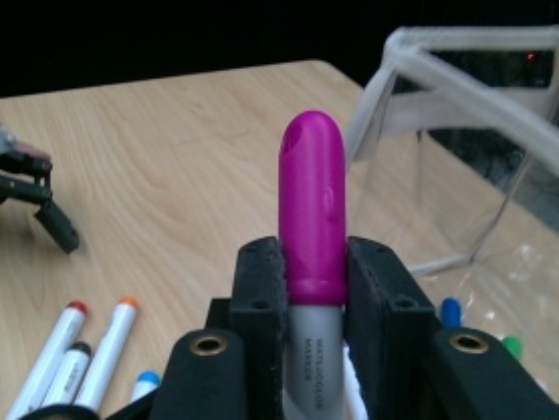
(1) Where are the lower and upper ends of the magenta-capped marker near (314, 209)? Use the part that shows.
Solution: (315, 304) and (312, 111)
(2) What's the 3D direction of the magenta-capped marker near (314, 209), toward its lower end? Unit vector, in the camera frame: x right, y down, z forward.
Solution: x=0.00, y=0.95, z=-0.31
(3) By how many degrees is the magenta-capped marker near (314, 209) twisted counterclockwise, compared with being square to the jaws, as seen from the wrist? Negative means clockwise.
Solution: 0
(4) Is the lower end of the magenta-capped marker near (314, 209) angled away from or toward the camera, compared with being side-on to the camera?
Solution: toward the camera
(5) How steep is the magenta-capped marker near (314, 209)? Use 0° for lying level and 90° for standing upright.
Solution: 31 deg
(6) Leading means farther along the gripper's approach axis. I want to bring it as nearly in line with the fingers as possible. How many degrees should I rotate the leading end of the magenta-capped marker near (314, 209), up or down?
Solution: turn it 58 deg down
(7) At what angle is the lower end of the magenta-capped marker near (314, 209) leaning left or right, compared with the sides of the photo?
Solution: 1 deg right
